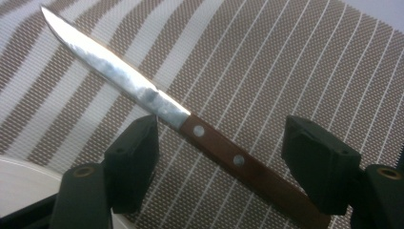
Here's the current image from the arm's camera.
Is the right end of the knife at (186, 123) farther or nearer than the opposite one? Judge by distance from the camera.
Nearer
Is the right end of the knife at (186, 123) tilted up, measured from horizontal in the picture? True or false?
False
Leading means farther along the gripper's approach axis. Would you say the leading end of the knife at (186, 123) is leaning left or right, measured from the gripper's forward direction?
Left
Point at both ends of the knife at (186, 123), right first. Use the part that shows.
(325, 228) and (37, 11)
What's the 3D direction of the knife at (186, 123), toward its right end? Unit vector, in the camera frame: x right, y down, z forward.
[0.80, 0.60, -0.07]
